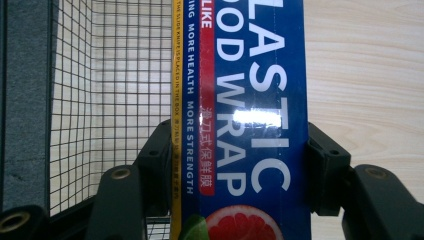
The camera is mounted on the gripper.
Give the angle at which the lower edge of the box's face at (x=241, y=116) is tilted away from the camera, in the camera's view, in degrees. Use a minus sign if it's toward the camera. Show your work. Normal (right, down, forward): (0.12, -0.12, -0.99)
Result: -8
